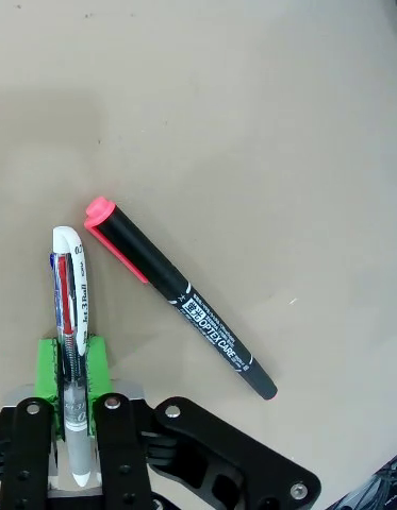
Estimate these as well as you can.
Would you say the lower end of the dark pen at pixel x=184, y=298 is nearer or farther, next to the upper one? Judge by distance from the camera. farther
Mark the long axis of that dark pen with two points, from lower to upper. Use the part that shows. x=274, y=395 and x=89, y=204
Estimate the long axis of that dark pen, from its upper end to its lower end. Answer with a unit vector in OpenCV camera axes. x=0.60, y=0.65, z=0.47
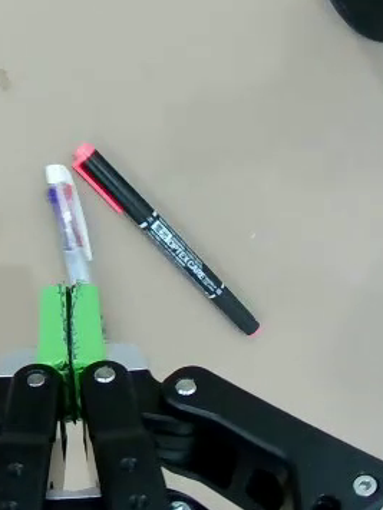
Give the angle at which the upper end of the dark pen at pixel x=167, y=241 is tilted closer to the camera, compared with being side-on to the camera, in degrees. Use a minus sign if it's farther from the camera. 14
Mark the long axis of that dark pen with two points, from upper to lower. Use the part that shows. x=77, y=150 and x=257, y=333
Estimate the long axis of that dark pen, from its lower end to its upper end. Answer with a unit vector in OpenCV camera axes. x=-0.67, y=-0.68, z=-0.28
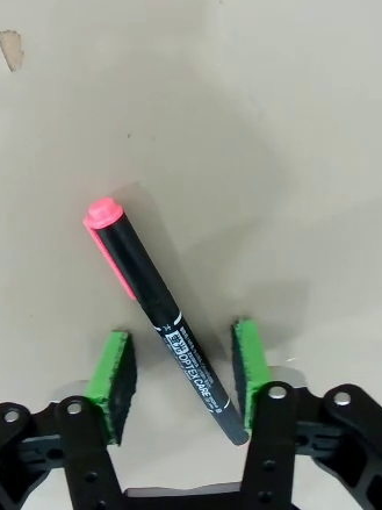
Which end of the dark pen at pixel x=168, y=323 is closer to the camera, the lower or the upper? upper
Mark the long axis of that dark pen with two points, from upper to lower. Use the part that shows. x=95, y=202 and x=244, y=442
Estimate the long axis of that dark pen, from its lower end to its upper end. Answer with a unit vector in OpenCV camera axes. x=-0.41, y=-0.78, z=-0.48
